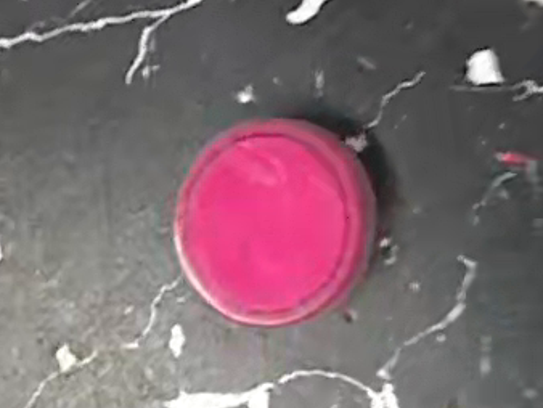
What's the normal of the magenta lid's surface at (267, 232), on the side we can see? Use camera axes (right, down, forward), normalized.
x=-0.30, y=0.04, z=-0.95
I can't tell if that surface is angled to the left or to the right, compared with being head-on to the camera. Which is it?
left
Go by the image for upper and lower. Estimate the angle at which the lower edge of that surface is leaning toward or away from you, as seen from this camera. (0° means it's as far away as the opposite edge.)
4° away
